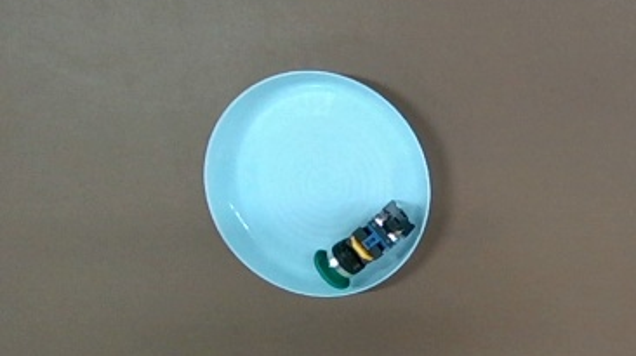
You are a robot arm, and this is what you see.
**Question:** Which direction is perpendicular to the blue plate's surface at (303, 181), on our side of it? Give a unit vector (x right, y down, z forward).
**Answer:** x=-0.38, y=0.15, z=-0.91

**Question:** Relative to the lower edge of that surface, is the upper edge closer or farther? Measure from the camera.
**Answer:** closer

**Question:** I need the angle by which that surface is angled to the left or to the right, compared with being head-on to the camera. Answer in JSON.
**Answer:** {"direction": "left", "degrees": 24}

